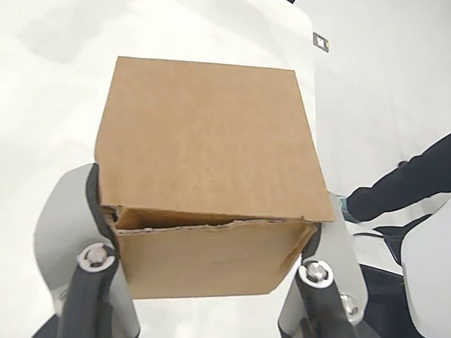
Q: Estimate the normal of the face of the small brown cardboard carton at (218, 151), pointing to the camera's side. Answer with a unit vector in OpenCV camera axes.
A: [0.14, -0.58, -0.80]
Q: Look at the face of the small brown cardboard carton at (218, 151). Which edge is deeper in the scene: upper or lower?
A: Upper.
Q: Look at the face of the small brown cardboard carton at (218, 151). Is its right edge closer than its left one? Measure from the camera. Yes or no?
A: No.
